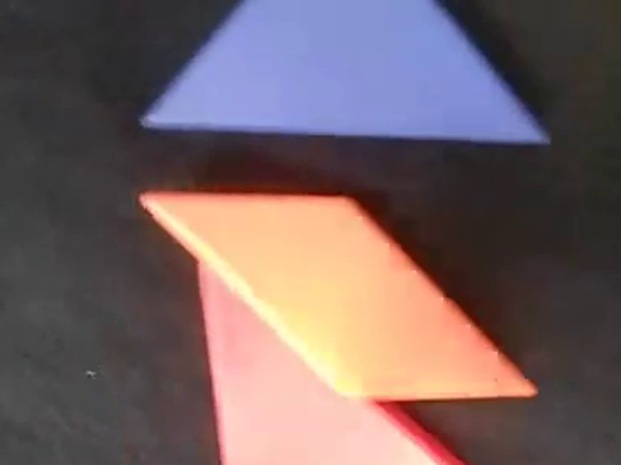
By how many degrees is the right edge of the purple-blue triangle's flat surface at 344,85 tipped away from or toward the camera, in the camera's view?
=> toward by 5 degrees
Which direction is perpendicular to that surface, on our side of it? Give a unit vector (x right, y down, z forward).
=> (-0.13, 0.20, -0.97)
